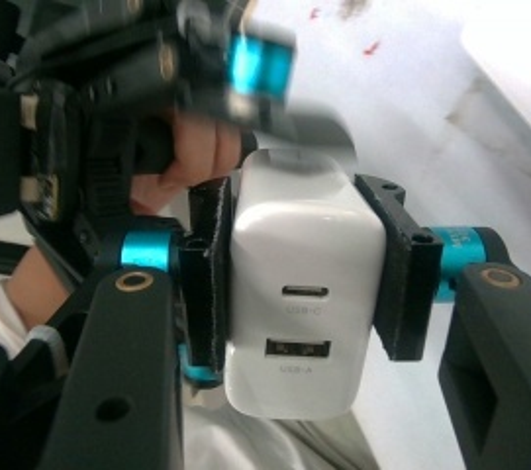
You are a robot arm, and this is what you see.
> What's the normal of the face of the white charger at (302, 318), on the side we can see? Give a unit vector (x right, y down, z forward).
[0.00, 0.33, -0.94]
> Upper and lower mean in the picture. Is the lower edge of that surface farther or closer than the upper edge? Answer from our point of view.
Farther.
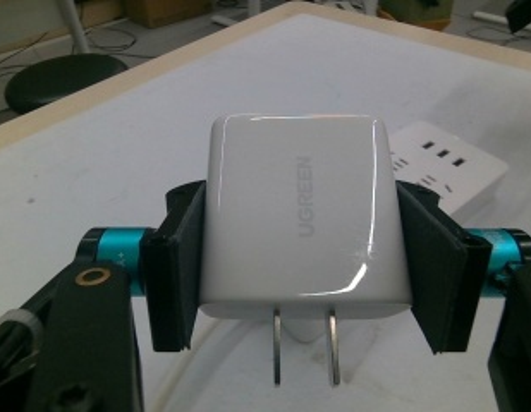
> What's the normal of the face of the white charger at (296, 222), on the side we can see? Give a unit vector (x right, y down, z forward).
[-0.01, -0.42, -0.91]
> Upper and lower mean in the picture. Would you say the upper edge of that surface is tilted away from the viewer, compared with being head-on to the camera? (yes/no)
Yes.
